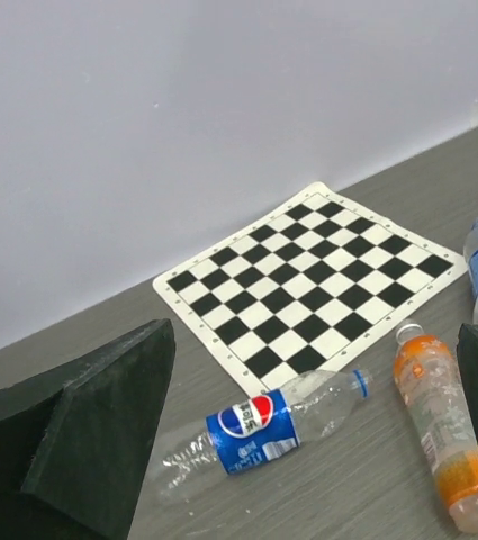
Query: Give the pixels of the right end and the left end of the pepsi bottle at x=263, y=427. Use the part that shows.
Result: x=369, y=376 and x=145, y=483
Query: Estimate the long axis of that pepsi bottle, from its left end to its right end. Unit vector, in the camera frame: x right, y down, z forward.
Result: x=0.93, y=-0.37, z=0.10
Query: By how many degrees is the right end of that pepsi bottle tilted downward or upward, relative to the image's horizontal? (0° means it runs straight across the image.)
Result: up by 26 degrees
